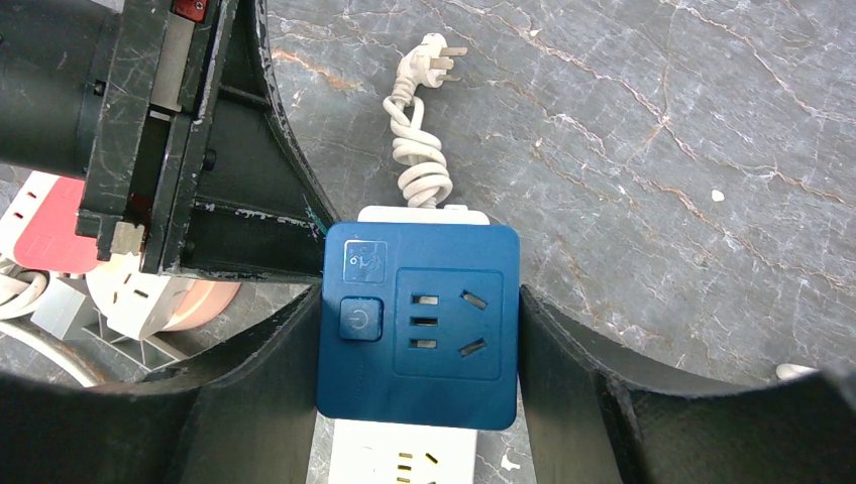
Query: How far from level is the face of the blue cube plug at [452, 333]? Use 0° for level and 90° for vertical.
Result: 3 deg
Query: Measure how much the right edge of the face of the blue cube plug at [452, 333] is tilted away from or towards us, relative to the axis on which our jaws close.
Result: 5 deg towards
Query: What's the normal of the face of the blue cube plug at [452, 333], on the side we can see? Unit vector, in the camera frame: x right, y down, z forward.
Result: [-0.09, -0.14, -0.99]
